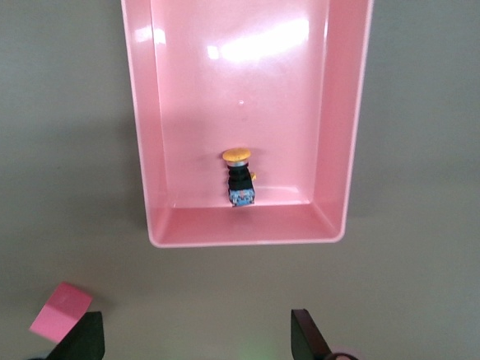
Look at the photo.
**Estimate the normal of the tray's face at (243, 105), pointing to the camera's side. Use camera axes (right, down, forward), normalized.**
x=0.06, y=0.32, z=-0.95

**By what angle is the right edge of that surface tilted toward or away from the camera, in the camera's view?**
away from the camera by 4 degrees

